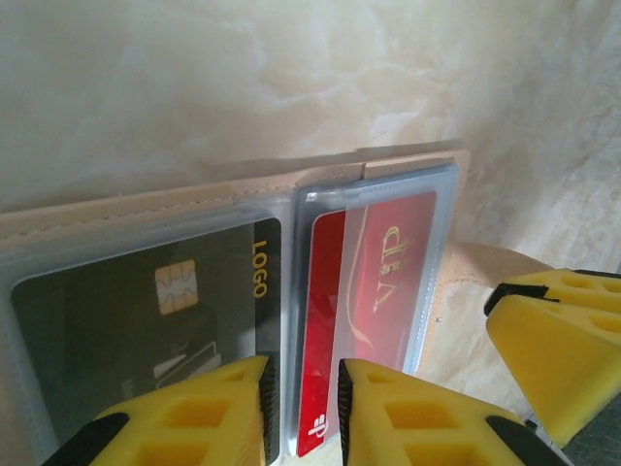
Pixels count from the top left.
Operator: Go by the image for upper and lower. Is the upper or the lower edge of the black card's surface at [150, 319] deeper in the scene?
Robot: The lower edge
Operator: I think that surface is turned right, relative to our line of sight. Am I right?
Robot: Yes
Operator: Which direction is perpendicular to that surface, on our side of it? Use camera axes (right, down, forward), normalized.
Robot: x=0.64, y=0.25, z=-0.73
